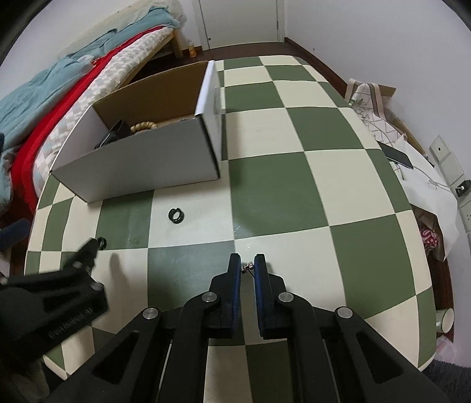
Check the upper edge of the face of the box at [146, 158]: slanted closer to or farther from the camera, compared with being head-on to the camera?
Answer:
Closer to the camera.
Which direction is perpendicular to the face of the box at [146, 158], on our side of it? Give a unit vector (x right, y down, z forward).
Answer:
[0.06, 0.87, -0.49]
